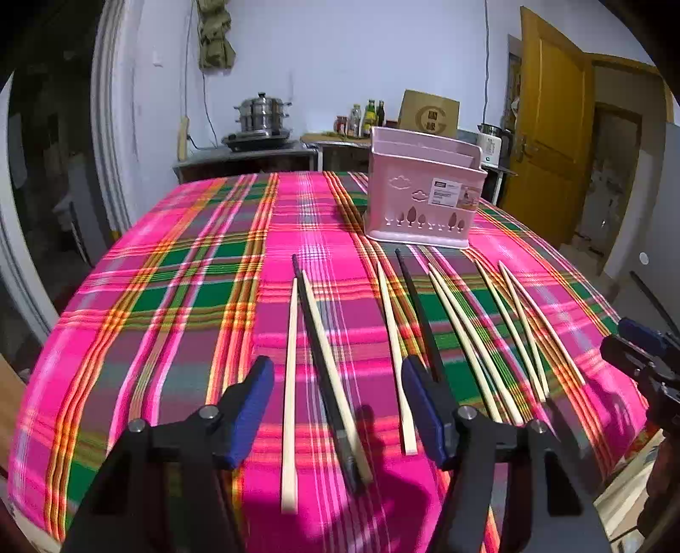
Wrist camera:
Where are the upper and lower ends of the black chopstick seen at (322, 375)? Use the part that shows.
(293, 254) and (357, 492)

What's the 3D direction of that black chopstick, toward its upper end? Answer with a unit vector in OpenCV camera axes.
[-0.26, -0.57, 0.78]

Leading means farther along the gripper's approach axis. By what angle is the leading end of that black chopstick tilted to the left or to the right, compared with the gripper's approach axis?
To the left by 15 deg.

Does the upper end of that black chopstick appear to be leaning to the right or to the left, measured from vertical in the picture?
To the left.

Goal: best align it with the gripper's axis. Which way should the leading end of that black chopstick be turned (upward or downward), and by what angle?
Turn it downward by 24 deg.

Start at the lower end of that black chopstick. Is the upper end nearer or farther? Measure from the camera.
Farther.

